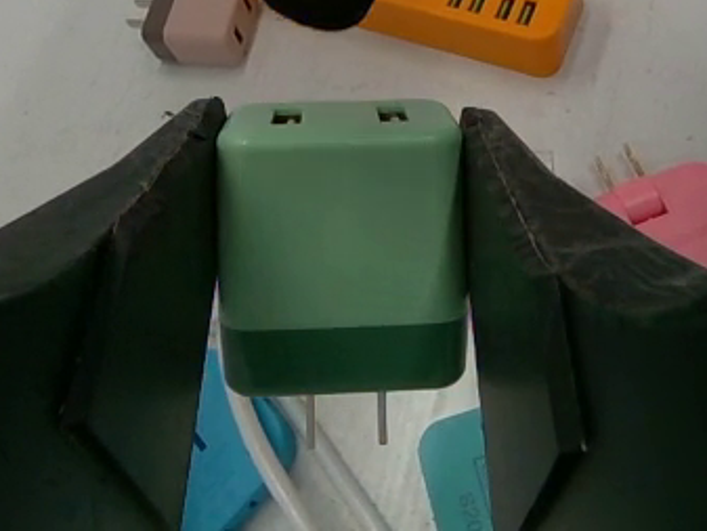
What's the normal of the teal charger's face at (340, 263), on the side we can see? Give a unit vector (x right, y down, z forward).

[0.00, 0.37, -0.93]

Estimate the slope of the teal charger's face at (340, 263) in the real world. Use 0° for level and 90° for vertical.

41°

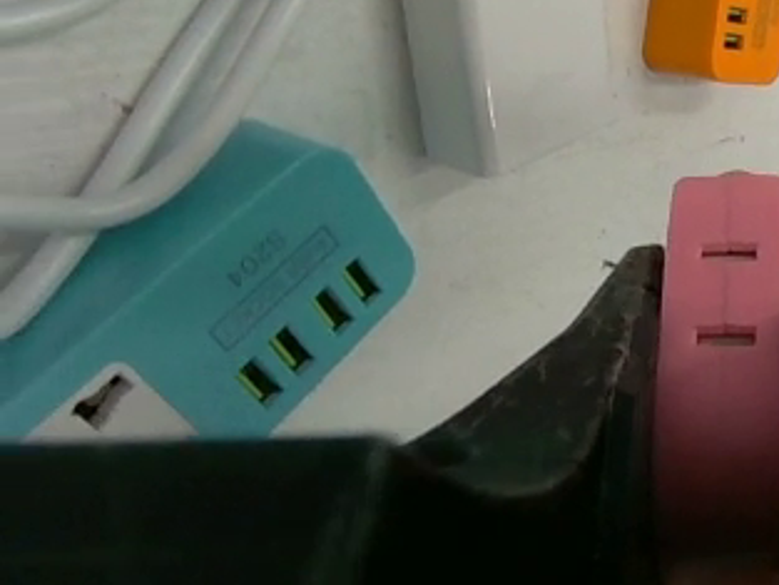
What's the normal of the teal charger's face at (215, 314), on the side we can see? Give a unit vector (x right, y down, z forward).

[0.61, 0.28, -0.74]

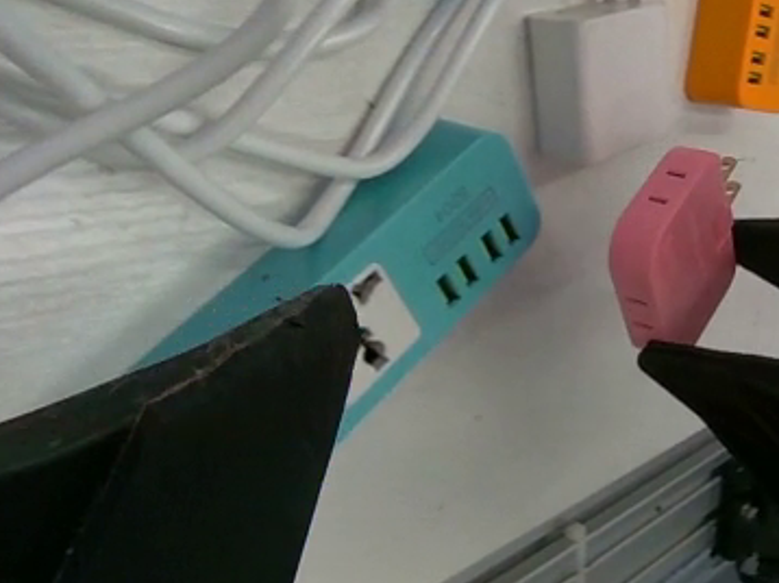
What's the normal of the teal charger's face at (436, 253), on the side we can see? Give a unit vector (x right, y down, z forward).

[0.58, 0.27, -0.77]

